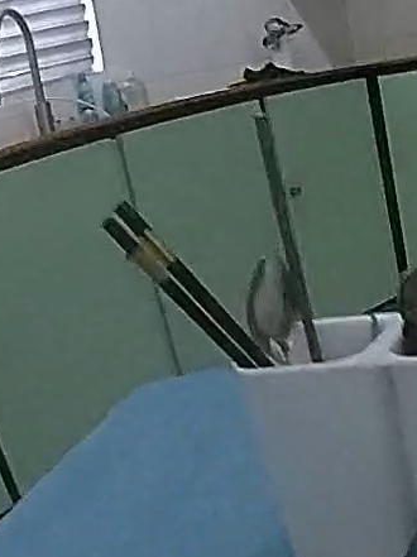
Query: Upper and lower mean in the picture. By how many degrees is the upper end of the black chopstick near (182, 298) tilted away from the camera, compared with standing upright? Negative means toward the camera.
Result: -6
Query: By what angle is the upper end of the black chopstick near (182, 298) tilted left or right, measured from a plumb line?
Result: left by 26°
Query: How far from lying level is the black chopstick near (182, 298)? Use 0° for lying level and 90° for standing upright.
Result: 63°
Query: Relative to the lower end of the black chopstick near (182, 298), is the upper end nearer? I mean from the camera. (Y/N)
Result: Y
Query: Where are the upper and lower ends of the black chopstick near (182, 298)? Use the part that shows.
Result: (108, 217) and (257, 378)
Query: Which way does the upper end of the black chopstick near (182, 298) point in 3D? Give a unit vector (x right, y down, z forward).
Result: [-0.63, -0.71, -0.31]
